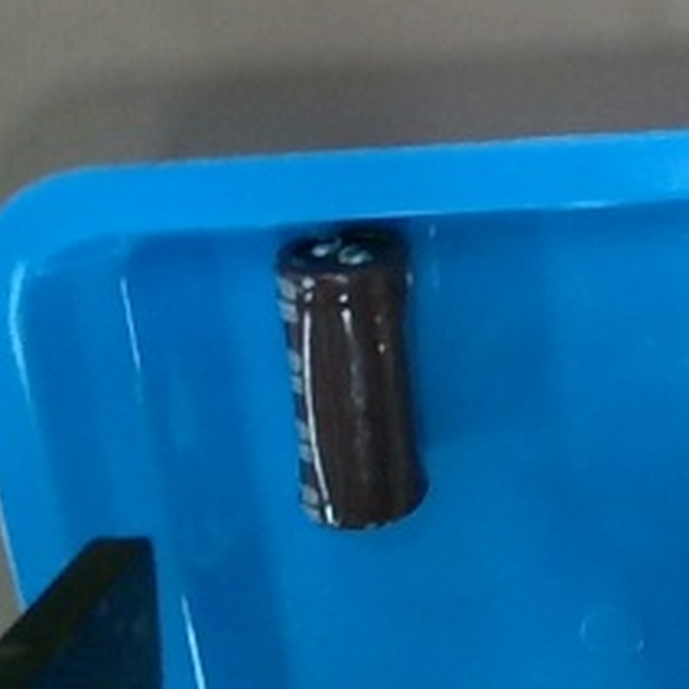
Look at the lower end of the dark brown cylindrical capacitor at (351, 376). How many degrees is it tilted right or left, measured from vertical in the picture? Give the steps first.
Ends: lower (368, 527); upper (336, 230)
Result: 6° right

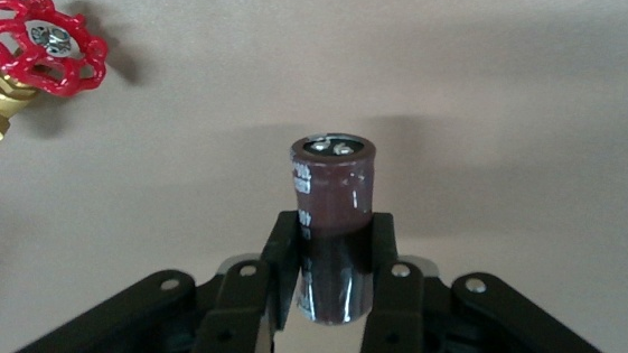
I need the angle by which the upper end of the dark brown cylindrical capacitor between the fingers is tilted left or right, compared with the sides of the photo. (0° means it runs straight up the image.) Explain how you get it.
Ends: upper (333, 133); lower (334, 324)
Result: 0°

